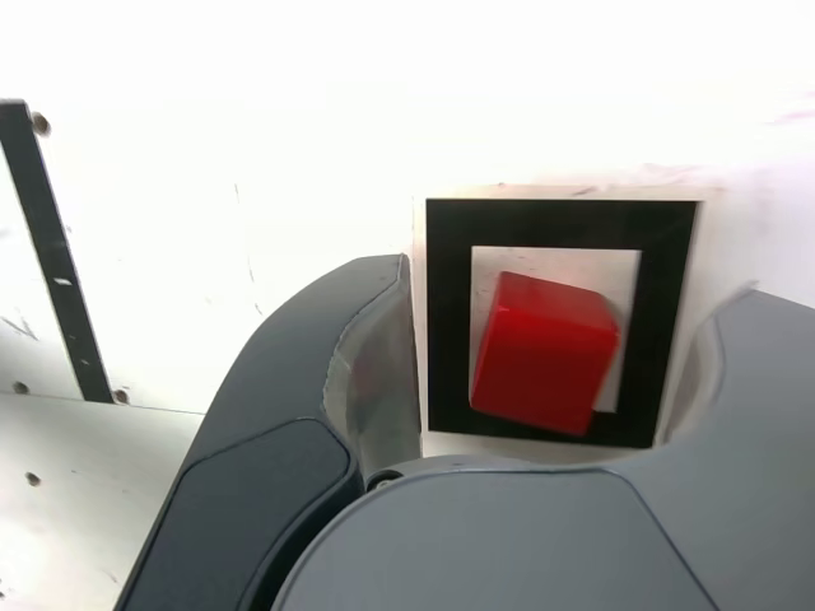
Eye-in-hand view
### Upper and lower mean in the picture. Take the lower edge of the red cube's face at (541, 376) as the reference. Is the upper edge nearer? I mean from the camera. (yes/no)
yes

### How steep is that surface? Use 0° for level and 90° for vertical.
2°

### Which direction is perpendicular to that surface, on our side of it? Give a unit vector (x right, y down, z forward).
(-0.21, 0.38, -0.90)

